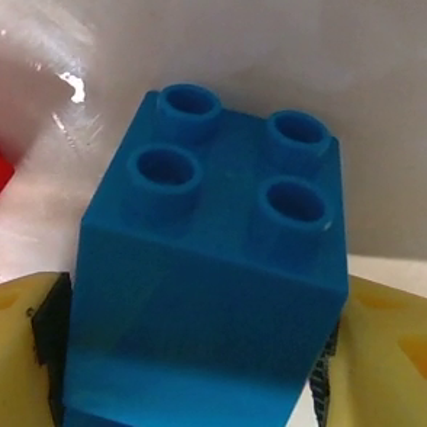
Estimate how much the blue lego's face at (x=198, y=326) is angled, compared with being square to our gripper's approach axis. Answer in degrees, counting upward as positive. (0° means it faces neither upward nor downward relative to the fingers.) 0
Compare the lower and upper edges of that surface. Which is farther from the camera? lower
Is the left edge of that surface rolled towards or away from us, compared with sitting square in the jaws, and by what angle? 7 deg away
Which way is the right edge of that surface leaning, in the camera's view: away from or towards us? towards
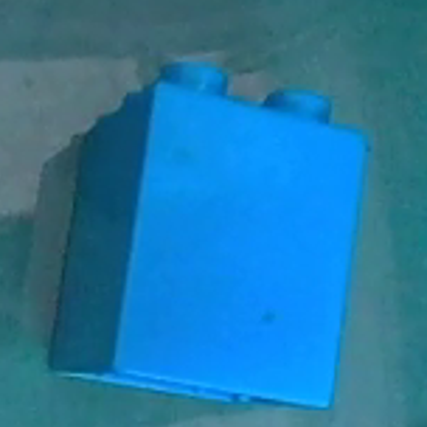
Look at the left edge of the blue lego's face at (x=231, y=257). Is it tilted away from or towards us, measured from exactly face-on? towards
